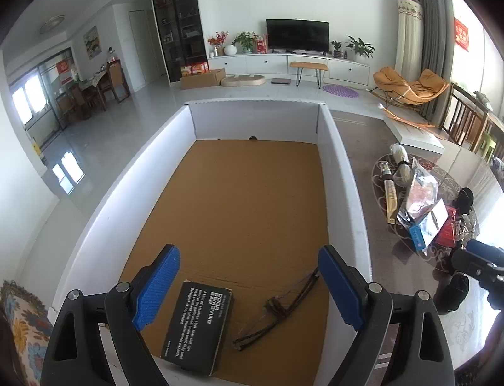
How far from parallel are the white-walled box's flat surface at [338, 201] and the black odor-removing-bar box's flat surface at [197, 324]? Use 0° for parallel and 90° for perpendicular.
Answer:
87 degrees
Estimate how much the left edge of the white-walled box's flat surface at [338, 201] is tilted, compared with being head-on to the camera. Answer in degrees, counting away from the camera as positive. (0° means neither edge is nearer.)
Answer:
75
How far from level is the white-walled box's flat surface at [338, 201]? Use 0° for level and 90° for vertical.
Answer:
87 degrees
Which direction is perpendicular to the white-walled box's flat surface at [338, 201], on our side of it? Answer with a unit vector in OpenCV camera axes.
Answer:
[-0.98, -0.05, 0.19]
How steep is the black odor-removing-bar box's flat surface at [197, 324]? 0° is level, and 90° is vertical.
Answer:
5 degrees
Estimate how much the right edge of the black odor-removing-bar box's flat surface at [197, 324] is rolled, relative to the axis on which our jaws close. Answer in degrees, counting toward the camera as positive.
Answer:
4
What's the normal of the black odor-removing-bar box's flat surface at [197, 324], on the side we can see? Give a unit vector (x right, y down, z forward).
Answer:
[-0.04, -0.73, -0.68]
